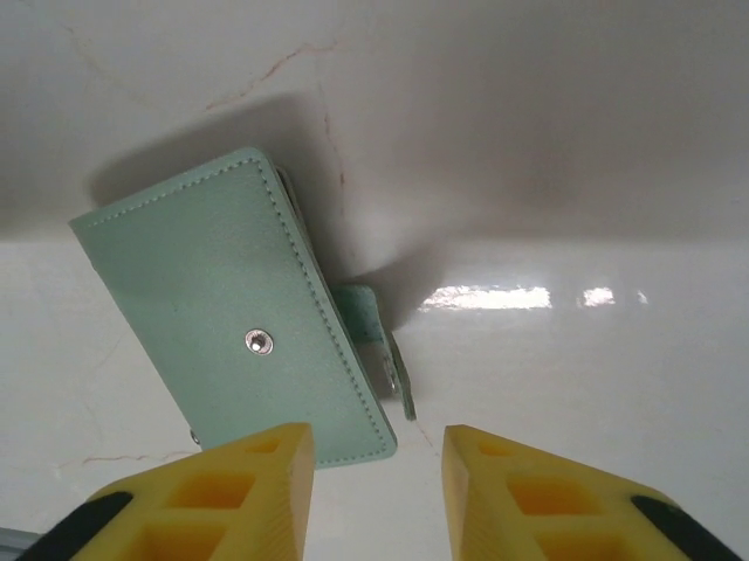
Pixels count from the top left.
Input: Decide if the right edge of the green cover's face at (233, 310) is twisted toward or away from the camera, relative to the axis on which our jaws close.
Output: Toward.
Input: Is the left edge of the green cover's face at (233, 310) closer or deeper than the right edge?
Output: Deeper.
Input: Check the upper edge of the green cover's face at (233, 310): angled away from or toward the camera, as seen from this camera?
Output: Toward.
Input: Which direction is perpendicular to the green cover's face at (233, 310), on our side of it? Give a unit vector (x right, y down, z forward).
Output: x=-0.25, y=0.41, z=-0.88
